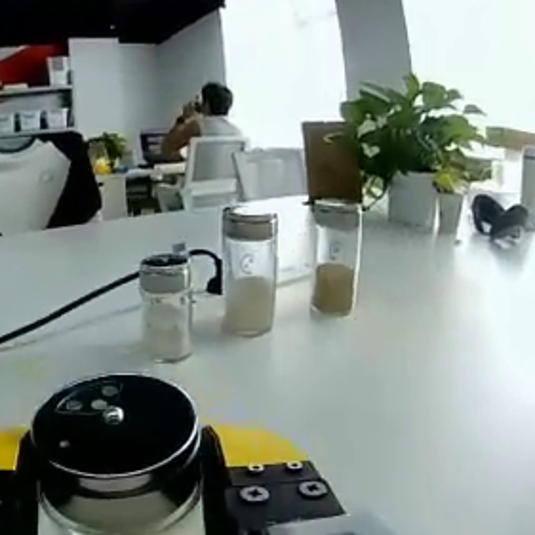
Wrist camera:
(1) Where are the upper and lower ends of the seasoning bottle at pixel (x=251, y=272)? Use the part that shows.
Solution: (x=250, y=208) and (x=250, y=335)
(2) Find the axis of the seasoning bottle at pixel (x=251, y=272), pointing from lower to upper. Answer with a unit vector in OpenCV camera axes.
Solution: (0.01, -0.95, -0.33)
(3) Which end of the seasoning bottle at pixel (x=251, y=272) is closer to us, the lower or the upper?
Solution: upper
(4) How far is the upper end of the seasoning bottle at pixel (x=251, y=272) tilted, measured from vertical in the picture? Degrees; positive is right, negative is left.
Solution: 0
